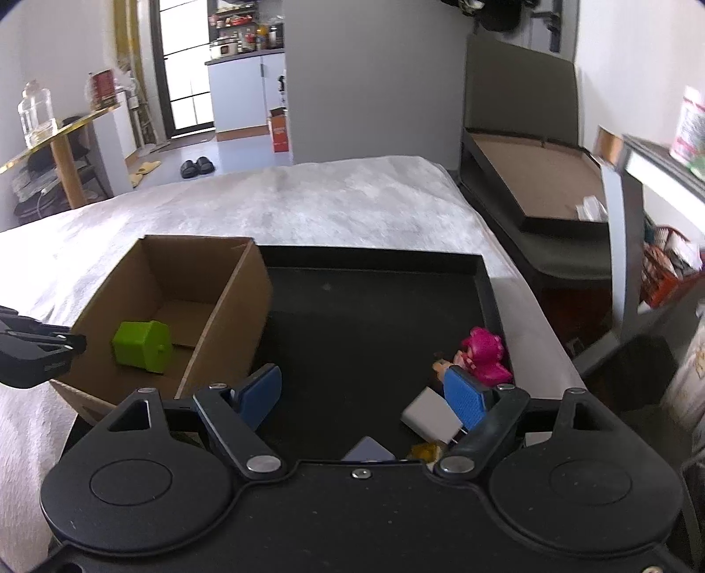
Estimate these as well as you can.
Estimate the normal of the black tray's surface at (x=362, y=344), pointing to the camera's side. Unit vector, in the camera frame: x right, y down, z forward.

x=-0.03, y=-0.73, z=-0.68

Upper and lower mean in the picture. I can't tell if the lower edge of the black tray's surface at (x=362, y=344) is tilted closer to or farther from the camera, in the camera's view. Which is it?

closer

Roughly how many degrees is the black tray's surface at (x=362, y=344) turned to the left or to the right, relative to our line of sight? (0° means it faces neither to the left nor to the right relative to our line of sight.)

1 degree left

